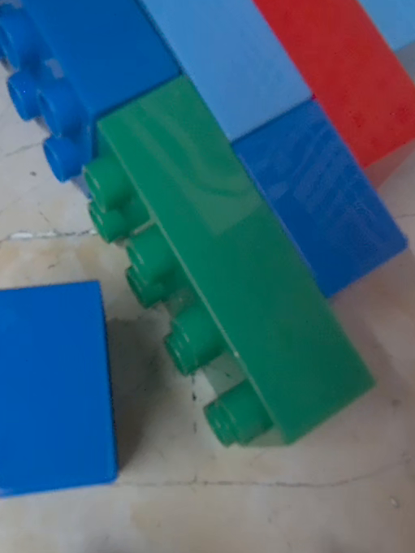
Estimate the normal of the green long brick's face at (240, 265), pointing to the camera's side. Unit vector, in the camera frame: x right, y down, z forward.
x=0.17, y=-0.30, z=-0.94
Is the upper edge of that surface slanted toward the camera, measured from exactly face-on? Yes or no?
No
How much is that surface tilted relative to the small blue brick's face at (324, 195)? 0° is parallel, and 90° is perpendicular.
2 degrees
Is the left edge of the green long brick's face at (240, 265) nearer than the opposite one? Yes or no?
Yes
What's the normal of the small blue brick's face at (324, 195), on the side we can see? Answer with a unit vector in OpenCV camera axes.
x=0.15, y=-0.28, z=-0.95
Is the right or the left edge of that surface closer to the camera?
Left
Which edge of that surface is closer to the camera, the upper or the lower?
Lower
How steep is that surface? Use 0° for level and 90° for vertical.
2 degrees
